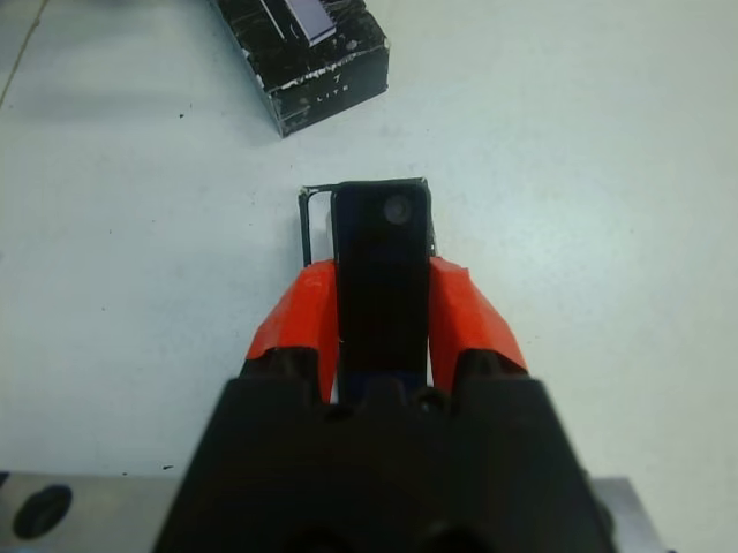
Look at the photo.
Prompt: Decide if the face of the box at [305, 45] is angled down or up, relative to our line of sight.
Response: Up

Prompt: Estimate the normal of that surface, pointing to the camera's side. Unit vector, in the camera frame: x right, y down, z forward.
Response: x=0.03, y=-0.21, z=-0.98

